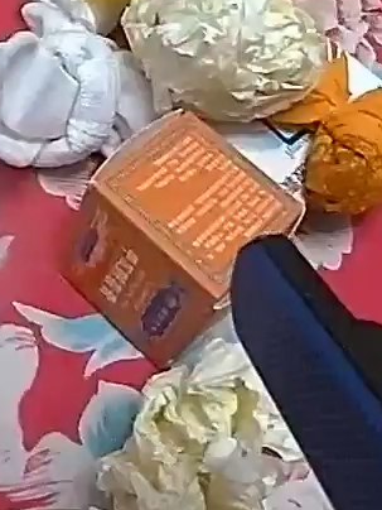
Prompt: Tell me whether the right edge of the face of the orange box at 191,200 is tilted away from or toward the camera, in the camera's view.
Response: away from the camera

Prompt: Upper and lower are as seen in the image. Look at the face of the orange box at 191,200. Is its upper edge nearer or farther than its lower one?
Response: farther

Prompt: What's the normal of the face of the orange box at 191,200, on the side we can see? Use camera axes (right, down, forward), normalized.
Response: (0.32, -0.53, -0.79)

